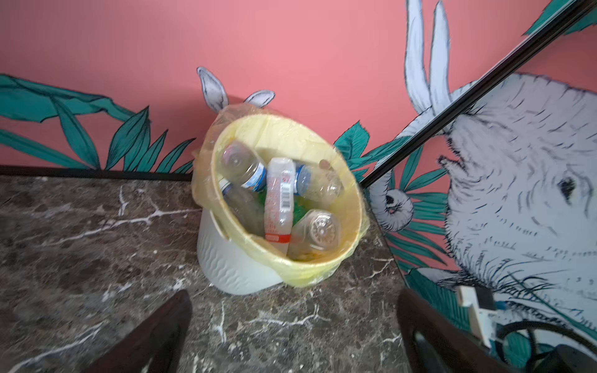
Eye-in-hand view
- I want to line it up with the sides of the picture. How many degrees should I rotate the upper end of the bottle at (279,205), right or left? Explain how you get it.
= Ends: upper (281,157); lower (276,254)
Result: Turn it 2° left
